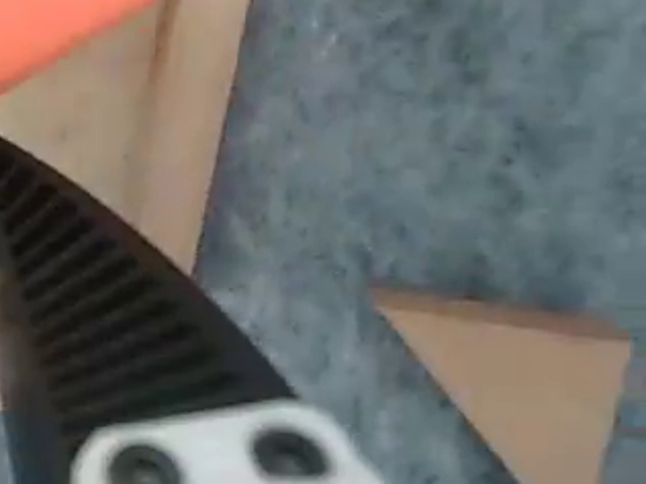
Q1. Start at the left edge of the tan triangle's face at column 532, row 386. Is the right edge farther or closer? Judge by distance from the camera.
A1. farther

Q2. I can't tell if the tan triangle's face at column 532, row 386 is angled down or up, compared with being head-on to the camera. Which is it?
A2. down

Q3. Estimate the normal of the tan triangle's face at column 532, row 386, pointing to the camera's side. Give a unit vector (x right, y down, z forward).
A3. (0.20, 0.35, -0.92)

